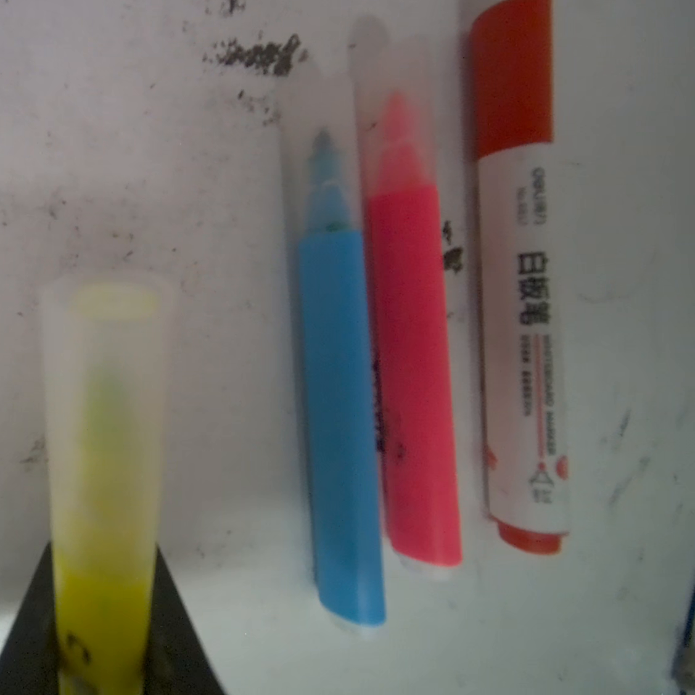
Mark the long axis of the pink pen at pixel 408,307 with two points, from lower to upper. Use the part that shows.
430,575 and 387,46

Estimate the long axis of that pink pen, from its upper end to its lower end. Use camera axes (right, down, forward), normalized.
x=0.06, y=1.00, z=0.08

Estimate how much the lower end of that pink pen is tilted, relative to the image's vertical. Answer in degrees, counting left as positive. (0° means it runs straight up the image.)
-5

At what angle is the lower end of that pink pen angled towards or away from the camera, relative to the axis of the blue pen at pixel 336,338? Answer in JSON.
{"direction": "none", "degrees": 0}

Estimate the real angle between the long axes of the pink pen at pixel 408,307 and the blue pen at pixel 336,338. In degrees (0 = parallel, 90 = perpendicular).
1°

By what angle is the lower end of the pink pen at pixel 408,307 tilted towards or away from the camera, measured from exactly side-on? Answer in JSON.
{"direction": "away", "degrees": 1}

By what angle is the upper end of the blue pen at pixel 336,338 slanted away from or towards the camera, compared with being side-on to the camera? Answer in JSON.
{"direction": "towards", "degrees": 4}

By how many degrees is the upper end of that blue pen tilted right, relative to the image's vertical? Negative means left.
-3

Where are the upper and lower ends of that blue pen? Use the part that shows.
322,69 and 351,625

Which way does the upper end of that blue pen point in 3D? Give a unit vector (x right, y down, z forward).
x=-0.03, y=-1.00, z=-0.08

